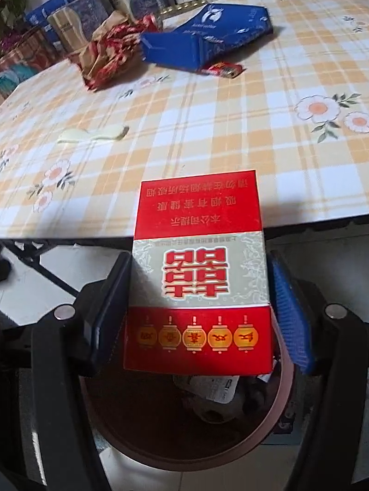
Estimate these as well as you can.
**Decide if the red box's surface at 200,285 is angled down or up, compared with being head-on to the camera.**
Up

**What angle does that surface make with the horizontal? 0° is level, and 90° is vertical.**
10°

